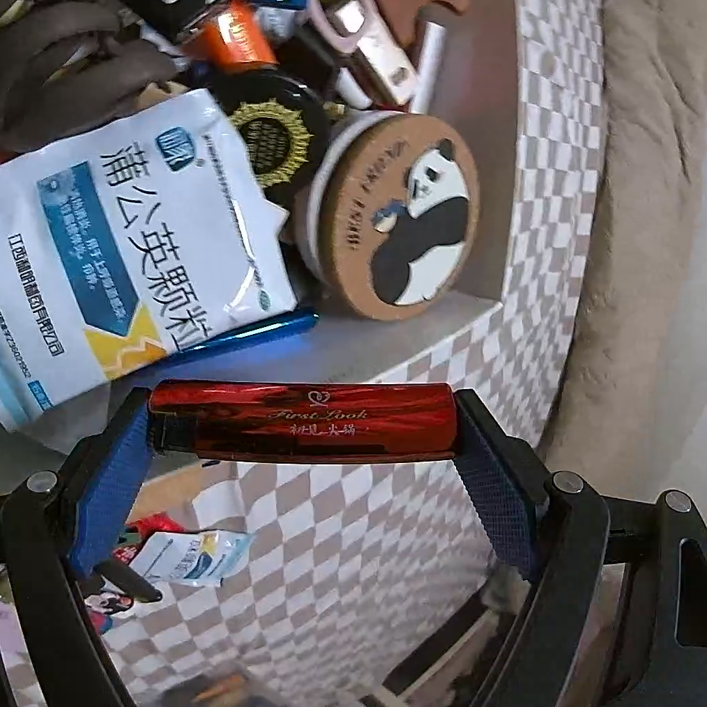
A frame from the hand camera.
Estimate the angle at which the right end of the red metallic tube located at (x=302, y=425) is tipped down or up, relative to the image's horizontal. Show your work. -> Ends: right (x=457, y=421); left (x=148, y=416)
Result: Down by 1°
